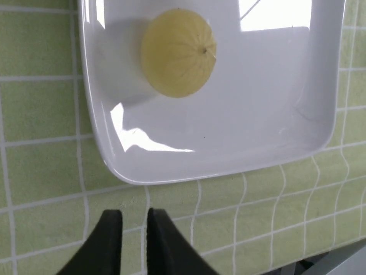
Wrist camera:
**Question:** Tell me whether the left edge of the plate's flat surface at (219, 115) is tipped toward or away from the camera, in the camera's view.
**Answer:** Toward

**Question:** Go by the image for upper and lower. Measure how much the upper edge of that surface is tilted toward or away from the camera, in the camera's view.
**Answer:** Toward by 7 deg

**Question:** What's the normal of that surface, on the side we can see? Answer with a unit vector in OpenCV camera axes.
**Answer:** [0.59, 0.15, -0.79]

